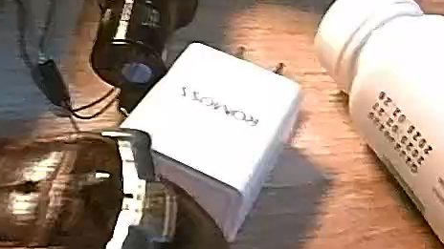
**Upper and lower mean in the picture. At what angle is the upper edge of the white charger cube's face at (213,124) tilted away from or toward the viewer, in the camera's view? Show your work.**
Normal (right, down, forward): x=0.15, y=-0.68, z=-0.71
Result: away from the viewer by 44°

